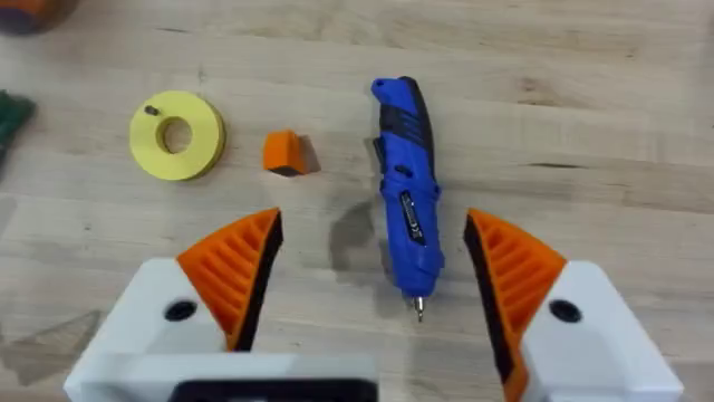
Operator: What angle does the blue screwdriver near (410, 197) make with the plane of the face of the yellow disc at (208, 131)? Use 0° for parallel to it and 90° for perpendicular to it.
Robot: 2 degrees.
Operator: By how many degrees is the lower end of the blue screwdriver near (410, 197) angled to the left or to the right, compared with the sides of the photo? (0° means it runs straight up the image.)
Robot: 5 degrees to the right.
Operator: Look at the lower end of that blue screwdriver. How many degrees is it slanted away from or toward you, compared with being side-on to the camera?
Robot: 3 degrees toward me.
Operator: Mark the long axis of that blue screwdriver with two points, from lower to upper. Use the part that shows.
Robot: (422, 320) and (398, 75)
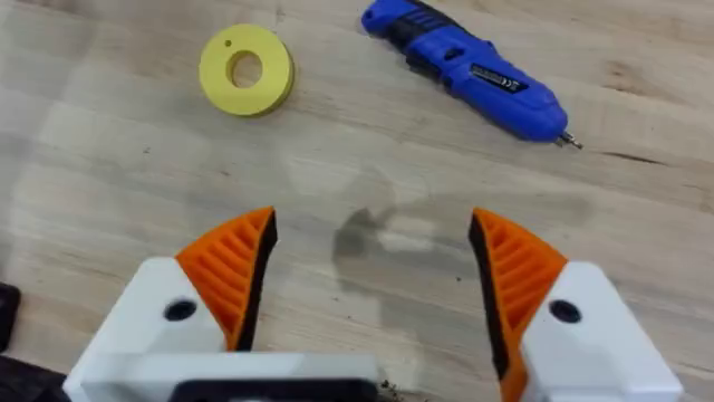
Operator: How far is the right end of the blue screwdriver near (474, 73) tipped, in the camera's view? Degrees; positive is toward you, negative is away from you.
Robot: 3
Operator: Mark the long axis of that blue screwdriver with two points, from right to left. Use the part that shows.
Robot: (581, 147) and (370, 2)
